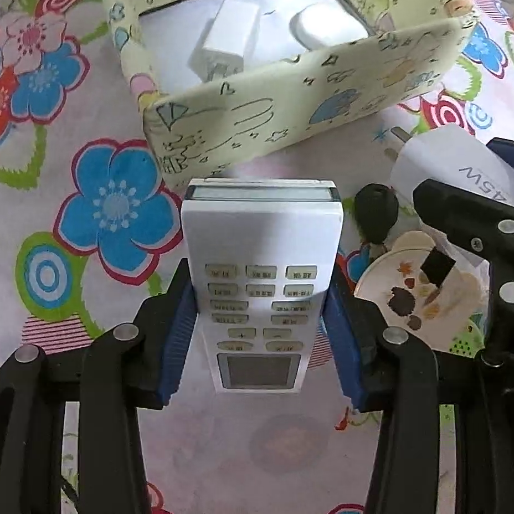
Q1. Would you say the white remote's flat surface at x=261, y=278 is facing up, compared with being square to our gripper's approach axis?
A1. Nope.

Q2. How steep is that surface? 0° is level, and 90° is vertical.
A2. 47°.

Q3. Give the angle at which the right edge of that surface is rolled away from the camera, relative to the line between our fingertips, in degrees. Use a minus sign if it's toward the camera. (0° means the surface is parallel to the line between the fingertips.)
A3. -1

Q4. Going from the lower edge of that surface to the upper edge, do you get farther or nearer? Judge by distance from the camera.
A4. Nearer.

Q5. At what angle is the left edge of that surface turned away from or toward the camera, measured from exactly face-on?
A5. 0°.

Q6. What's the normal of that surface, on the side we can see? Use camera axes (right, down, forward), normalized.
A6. x=-0.02, y=0.66, z=-0.75

